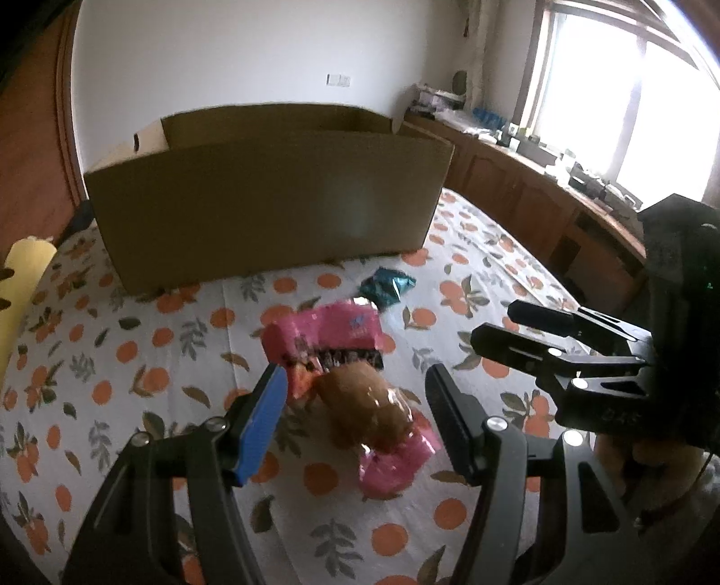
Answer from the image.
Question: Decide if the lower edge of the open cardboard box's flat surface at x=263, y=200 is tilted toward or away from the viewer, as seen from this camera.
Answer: away

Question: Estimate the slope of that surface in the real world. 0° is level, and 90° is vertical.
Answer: 87°

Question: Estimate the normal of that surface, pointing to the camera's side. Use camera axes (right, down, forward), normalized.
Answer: [0.37, 0.71, -0.60]

